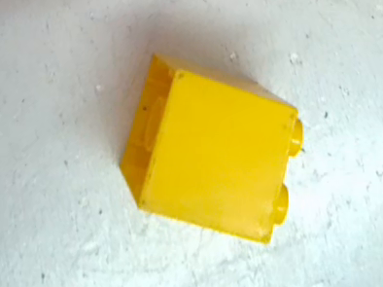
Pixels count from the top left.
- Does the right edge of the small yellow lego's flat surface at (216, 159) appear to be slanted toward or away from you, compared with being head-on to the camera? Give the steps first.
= Normal (right, down, forward): x=0.26, y=0.25, z=-0.93
Result: Away
